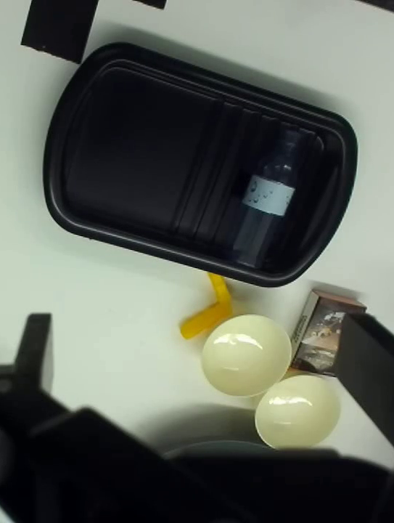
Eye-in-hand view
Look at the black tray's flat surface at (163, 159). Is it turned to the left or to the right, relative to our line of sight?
To the right.
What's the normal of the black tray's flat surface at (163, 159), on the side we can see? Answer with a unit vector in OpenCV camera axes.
x=0.22, y=0.31, z=-0.92
